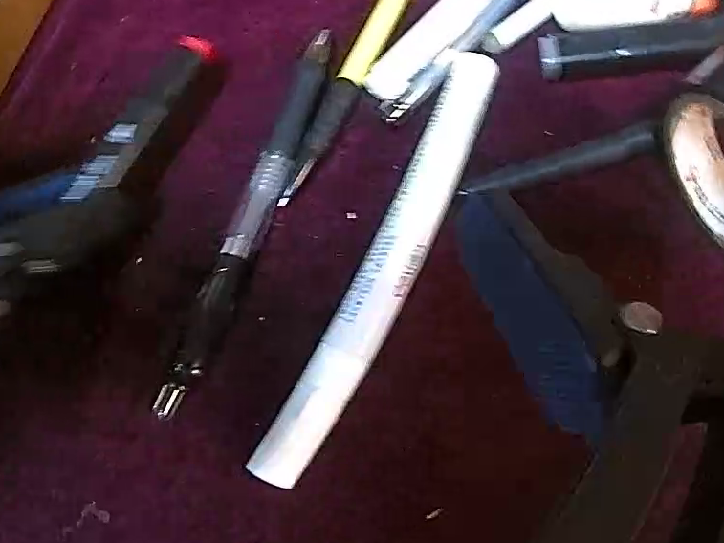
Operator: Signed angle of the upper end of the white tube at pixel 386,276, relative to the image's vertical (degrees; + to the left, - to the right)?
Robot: -27
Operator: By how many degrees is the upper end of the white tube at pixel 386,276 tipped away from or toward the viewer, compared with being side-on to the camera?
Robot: away from the viewer by 11°
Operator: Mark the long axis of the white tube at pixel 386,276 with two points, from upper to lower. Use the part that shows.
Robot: 482,55 and 265,481
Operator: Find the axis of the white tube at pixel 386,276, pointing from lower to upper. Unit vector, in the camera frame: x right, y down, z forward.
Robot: (0.44, -0.89, 0.15)
